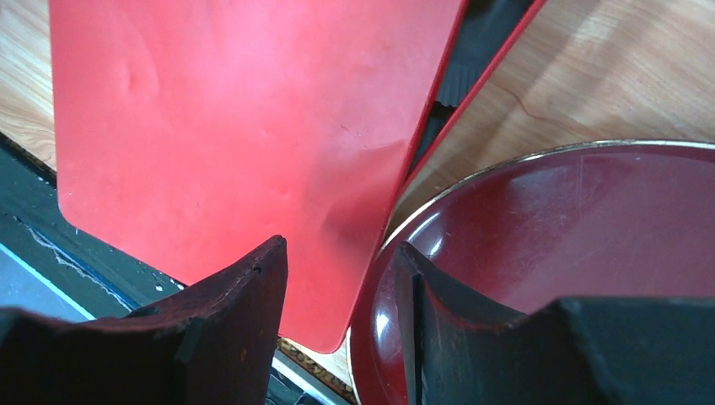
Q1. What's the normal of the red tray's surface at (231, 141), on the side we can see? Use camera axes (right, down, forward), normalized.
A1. (-0.30, 0.28, -0.91)

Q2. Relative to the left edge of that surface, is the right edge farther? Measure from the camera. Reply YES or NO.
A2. NO

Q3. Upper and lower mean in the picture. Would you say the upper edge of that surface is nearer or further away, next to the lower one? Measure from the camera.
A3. Nearer

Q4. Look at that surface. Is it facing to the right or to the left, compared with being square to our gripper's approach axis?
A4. Left

